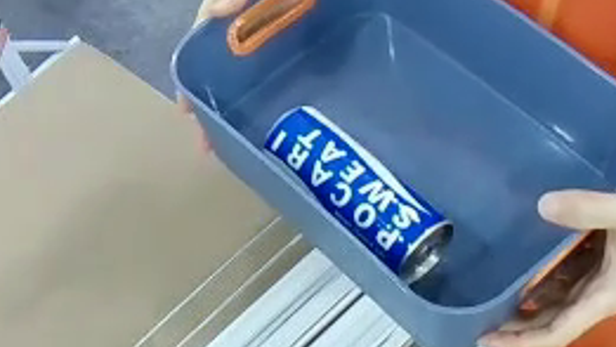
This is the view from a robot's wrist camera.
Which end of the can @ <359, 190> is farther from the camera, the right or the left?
left
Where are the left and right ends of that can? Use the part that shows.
<281, 118> and <437, 263>
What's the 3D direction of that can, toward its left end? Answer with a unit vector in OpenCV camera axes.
(-0.64, -0.61, 0.47)
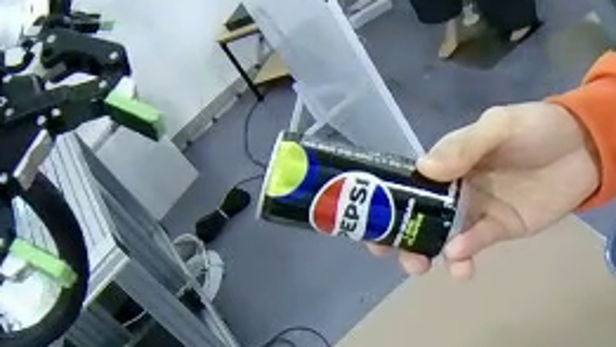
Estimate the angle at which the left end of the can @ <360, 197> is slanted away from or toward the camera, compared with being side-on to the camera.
4° toward
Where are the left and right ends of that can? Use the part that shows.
<267, 169> and <453, 227>
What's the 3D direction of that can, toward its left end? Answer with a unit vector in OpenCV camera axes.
(-0.95, -0.31, 0.00)
